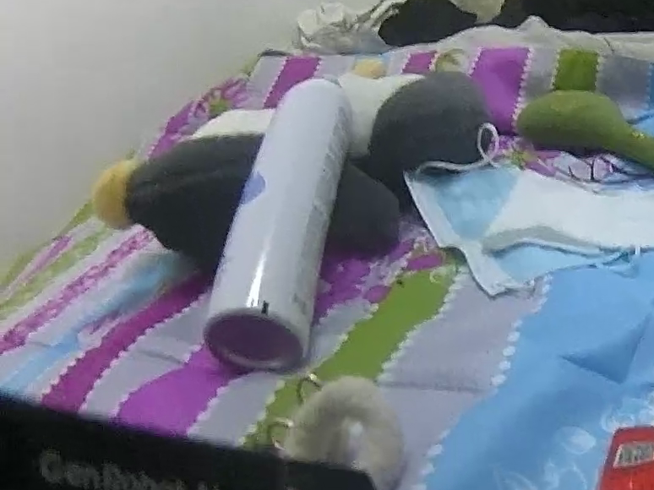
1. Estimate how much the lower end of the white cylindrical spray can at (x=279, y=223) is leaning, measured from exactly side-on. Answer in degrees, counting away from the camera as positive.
-46
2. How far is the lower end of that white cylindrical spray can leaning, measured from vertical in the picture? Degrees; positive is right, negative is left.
-15
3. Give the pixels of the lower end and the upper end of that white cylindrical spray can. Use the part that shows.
(x=249, y=370) and (x=325, y=80)
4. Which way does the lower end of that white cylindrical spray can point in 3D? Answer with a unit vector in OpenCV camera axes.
[-0.12, 0.74, -0.67]
